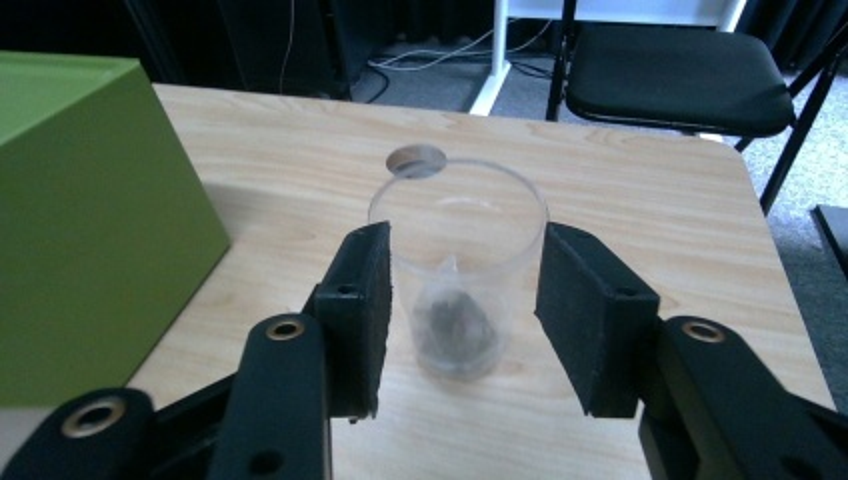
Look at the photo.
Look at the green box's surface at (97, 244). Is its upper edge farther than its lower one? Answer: No.
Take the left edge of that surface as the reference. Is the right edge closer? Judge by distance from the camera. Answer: No.
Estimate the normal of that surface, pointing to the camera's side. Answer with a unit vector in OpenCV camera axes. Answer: [0.97, 0.13, -0.20]
